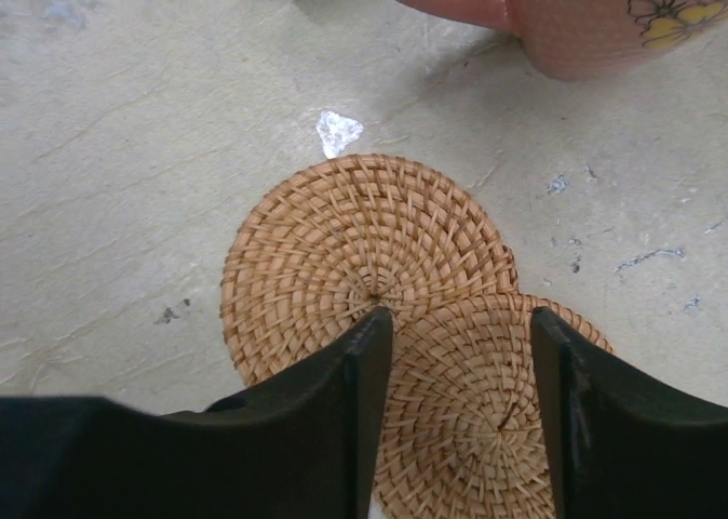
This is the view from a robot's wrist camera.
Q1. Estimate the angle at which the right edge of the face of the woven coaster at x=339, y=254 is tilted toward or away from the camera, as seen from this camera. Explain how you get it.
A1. Normal (right, down, forward): x=-0.15, y=-0.02, z=-0.99
Result: 11 degrees toward the camera

